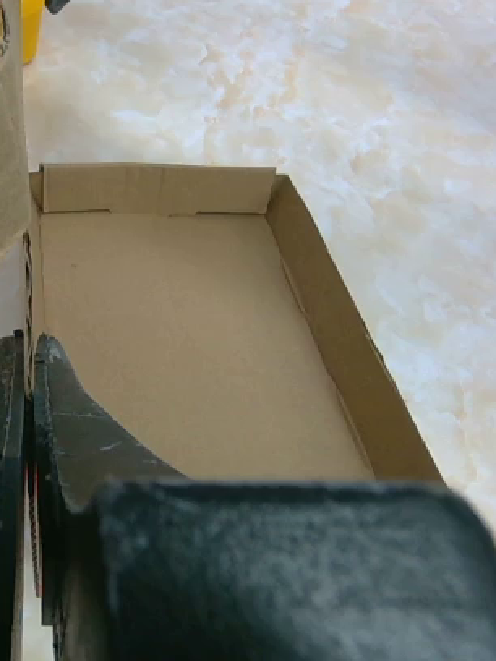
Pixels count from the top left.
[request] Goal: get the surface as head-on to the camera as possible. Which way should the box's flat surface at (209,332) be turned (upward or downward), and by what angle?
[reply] Turn it 33 deg down
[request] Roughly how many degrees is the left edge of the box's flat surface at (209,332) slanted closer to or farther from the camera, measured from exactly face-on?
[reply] 18 deg closer
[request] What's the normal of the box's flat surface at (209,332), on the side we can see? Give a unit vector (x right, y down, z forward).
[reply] [0.31, -0.52, -0.79]
